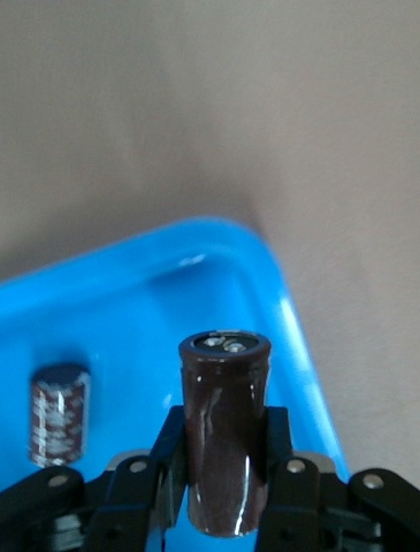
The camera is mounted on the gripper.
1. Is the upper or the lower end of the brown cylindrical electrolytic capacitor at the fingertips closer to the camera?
The upper end.
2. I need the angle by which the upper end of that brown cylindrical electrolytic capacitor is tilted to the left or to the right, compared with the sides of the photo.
1° to the left.
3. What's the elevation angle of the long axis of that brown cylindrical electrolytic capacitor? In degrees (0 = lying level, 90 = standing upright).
9°.
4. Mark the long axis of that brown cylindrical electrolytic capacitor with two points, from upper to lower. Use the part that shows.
<224, 330> and <226, 536>
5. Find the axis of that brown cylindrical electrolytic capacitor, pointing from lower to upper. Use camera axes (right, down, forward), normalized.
(-0.01, -1.00, -0.10)
